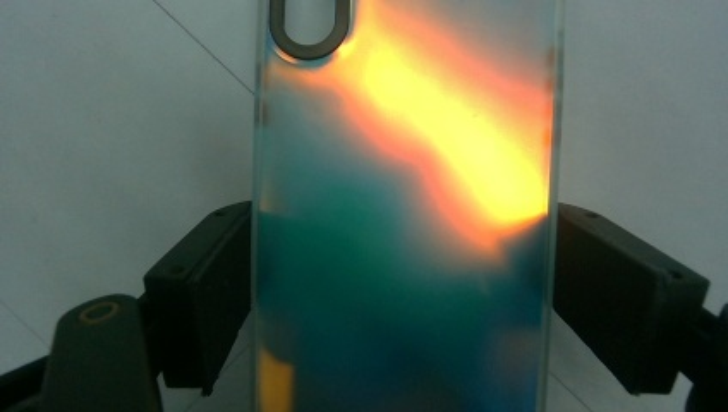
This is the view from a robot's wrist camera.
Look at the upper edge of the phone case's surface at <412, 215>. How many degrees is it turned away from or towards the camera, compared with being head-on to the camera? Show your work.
Normal (right, down, forward): (-0.02, 0.02, -1.00)
Result: 3° towards
